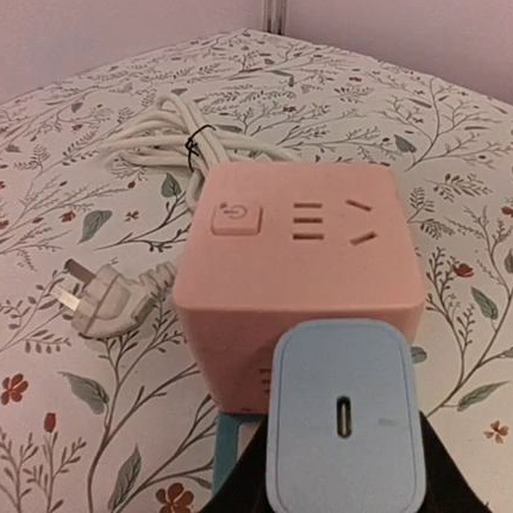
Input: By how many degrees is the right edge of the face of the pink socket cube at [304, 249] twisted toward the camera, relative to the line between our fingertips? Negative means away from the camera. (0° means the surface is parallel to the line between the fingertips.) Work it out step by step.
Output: Normal (right, down, forward): [-0.09, -0.68, -0.73]
Line between the fingertips: [0.98, 0.01, -0.22]
Result: -4
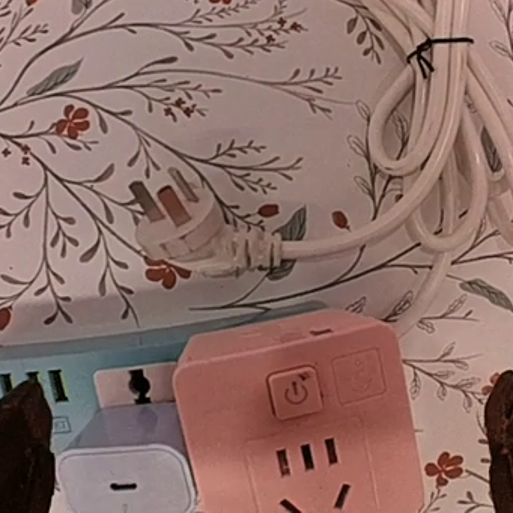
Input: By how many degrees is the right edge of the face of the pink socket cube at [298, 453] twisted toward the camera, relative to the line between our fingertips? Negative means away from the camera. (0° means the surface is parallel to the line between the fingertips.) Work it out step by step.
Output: Normal (right, down, forward): [0.07, -0.05, -1.00]
Line between the fingertips: [1.00, -0.02, -0.02]
Result: -5
